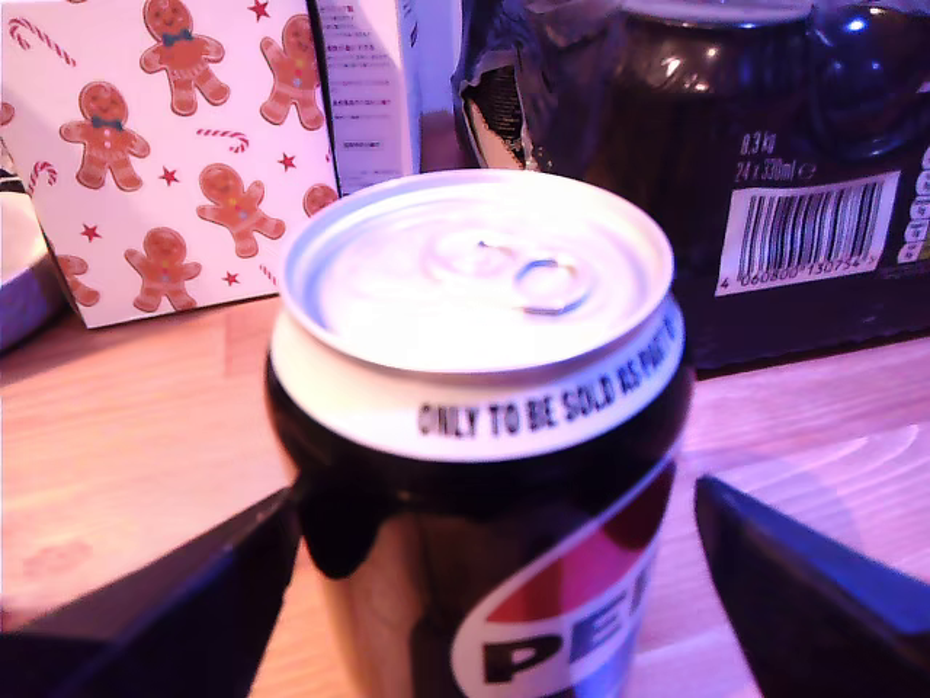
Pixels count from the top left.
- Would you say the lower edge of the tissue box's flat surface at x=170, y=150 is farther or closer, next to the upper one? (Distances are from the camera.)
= Farther.
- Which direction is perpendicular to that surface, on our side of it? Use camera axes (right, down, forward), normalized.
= [0.30, 0.57, -0.77]
